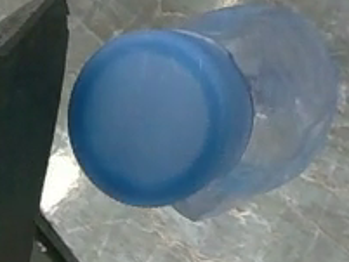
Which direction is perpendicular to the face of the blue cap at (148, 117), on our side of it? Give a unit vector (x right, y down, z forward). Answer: (-0.24, 0.04, -0.97)
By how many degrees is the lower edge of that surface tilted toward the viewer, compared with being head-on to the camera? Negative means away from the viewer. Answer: -1
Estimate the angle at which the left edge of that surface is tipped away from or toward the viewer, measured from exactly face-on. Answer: 16° away
